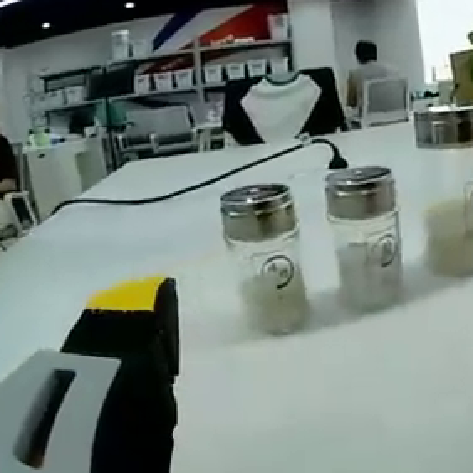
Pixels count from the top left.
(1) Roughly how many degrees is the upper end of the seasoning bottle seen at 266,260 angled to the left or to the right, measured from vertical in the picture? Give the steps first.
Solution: Ends: upper 254,185; lower 280,334
Result: Left by 10°
